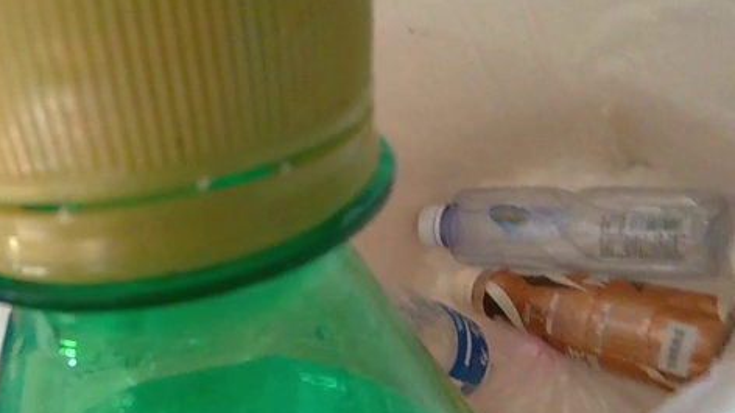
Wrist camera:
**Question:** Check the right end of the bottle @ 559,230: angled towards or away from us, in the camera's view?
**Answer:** towards

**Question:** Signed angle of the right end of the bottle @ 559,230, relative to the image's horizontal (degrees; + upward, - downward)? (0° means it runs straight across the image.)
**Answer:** -3

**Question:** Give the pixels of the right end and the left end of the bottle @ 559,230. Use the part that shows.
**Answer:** 731,239 and 419,223

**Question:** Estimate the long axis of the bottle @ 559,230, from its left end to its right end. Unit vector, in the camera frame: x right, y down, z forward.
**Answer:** [0.80, 0.03, -0.59]

